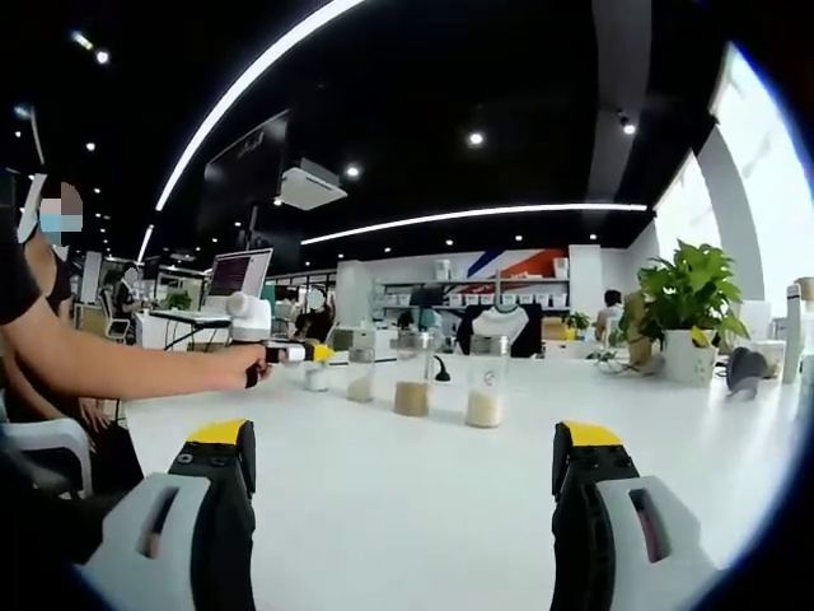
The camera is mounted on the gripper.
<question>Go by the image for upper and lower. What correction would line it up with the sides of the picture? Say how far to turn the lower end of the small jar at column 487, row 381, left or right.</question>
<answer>Turn it right by 5°</answer>
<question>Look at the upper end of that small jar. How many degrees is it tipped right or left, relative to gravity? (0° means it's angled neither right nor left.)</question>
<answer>Right by 1°</answer>
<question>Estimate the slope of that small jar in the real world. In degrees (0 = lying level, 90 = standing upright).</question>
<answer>89°</answer>
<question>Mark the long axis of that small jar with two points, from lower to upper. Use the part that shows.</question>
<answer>column 482, row 427 and column 490, row 336</answer>
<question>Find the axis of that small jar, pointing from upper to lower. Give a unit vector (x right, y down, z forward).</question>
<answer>(-0.05, 1.00, -0.07)</answer>
